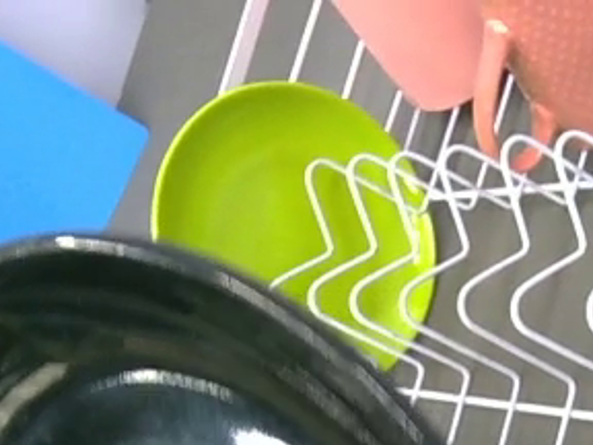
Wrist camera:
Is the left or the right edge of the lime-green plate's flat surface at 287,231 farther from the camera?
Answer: right
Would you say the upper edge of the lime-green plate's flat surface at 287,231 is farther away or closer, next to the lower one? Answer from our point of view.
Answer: farther away
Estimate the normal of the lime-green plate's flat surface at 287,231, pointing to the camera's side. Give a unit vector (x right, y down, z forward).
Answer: x=0.37, y=-0.16, z=-0.91
